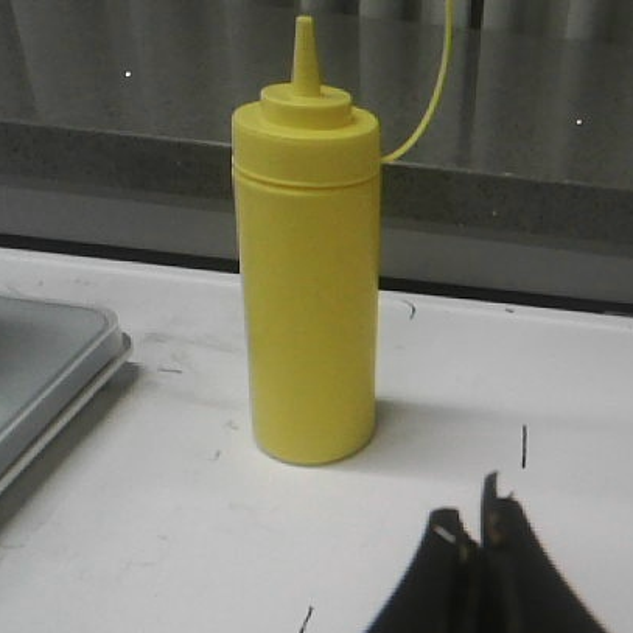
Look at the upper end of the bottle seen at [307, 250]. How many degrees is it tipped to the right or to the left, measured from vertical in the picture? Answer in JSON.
{"direction": "left", "degrees": 2}

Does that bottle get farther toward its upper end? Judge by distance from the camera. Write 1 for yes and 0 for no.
0

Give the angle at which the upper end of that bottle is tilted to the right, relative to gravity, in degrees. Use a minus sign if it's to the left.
0

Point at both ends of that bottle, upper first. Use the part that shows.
[298, 16] and [315, 464]

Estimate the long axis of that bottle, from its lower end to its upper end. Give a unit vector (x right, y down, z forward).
[-0.02, -0.90, -0.43]

